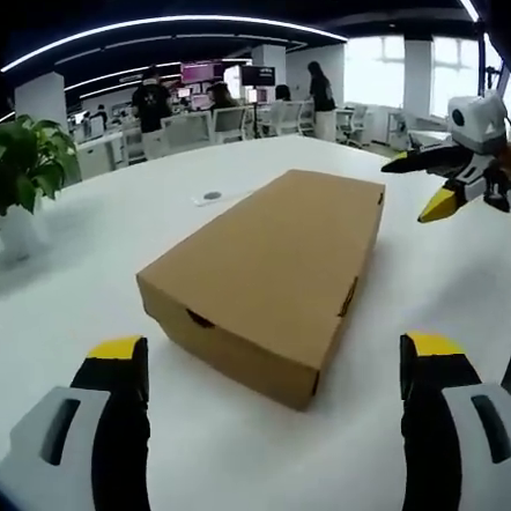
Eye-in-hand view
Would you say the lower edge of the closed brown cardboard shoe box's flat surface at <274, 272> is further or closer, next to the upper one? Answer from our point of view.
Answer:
Closer
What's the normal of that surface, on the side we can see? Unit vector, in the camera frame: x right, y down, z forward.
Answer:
x=-0.06, y=-0.79, z=-0.61
